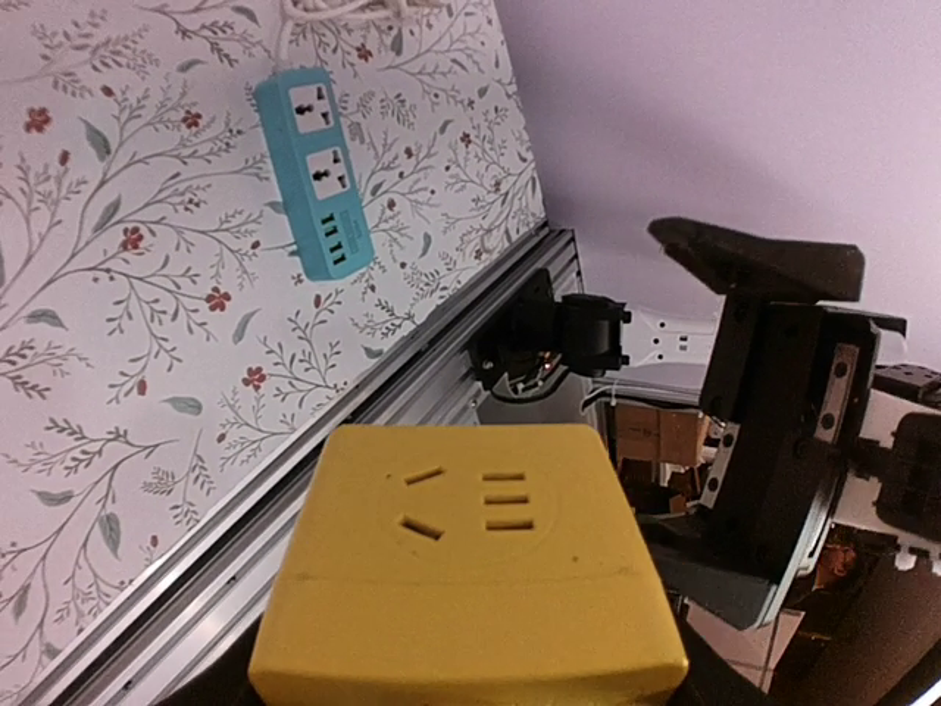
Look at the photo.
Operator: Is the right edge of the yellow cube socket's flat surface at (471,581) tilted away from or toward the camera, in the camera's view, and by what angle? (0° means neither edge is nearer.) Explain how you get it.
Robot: Normal (right, down, forward): (0.05, -0.90, -0.43)
Result: Away from the camera by 4 deg.
